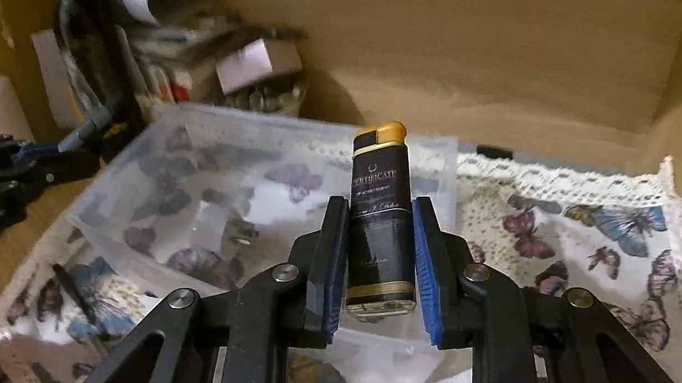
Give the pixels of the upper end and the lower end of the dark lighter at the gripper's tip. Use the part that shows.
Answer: (x=379, y=122) and (x=383, y=320)
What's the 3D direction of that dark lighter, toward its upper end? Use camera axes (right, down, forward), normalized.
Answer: [0.06, -0.81, 0.59]
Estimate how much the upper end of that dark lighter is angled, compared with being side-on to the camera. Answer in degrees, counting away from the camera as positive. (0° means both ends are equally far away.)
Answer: 34
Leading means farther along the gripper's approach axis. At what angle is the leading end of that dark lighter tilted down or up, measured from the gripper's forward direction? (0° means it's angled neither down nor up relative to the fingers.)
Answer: 28 degrees up
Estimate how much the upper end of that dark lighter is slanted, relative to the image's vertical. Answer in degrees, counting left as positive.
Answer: 1
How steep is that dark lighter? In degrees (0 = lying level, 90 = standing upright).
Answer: 8 degrees
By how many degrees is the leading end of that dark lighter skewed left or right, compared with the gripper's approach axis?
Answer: 0 degrees
